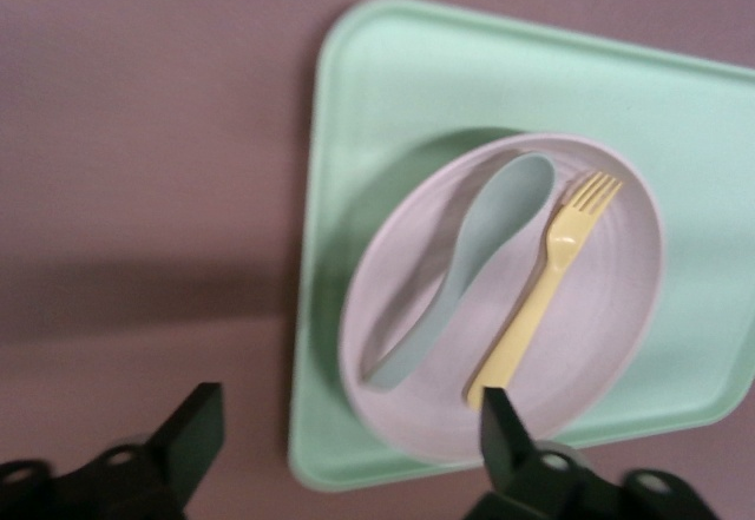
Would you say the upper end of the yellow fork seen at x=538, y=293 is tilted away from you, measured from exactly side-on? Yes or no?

No

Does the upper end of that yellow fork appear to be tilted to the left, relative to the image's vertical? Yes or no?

No

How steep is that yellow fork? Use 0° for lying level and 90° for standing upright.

1 degree

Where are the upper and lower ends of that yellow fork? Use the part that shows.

x=600, y=171 and x=478, y=411

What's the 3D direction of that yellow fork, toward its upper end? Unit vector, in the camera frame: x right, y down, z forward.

x=0.38, y=-0.89, z=-0.24

